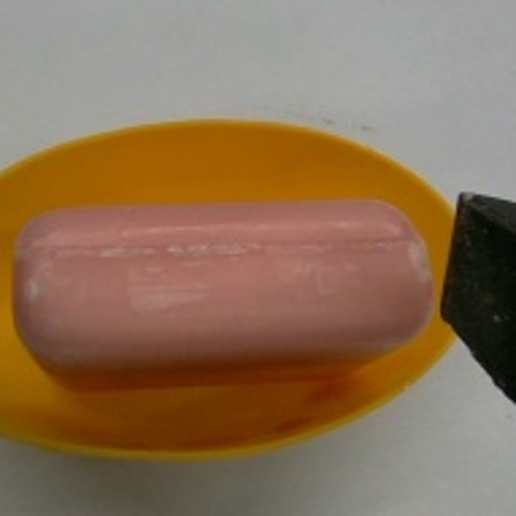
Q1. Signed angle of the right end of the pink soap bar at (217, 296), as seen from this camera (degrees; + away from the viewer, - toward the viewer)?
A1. 10

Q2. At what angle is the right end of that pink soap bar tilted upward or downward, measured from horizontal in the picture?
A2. 5° upward

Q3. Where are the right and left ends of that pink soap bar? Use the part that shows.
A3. (431, 276) and (14, 313)

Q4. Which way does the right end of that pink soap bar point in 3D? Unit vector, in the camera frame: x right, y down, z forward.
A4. x=0.97, y=-0.09, z=0.22

